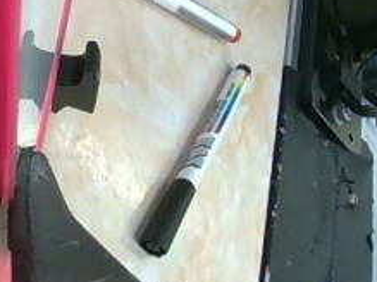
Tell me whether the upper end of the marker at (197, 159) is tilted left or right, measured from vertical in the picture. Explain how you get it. Ends: upper (247, 66); lower (148, 252)
Result: Right
